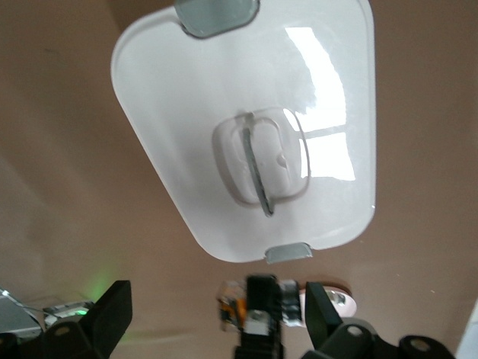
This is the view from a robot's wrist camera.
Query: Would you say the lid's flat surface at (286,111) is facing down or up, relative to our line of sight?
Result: down
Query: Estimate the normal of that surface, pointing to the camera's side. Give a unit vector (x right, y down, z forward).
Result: [-0.01, 0.62, -0.79]
